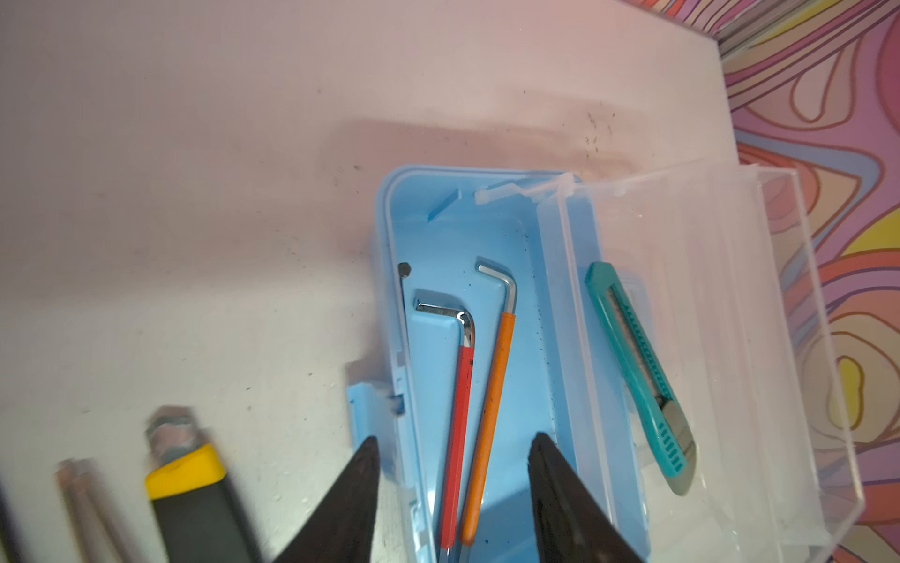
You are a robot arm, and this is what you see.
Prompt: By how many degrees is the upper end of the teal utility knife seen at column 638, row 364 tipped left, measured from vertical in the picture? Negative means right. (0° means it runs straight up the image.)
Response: 23

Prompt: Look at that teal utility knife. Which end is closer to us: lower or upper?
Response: The upper end

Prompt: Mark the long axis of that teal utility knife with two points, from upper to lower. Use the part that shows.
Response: column 595, row 262 and column 693, row 494

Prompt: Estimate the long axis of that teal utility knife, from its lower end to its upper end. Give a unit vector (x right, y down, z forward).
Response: (-0.44, -0.89, -0.09)

